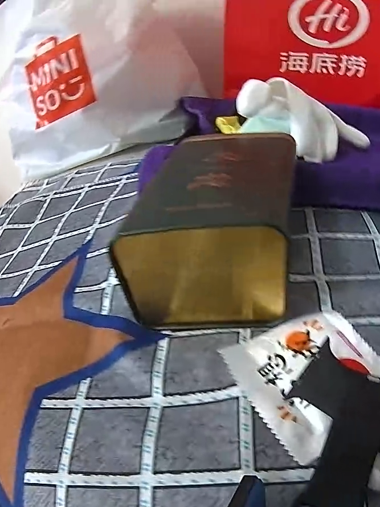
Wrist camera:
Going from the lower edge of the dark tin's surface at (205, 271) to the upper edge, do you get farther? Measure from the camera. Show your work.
Normal (right, down, forward): (-0.19, 0.64, -0.75)
Result: No
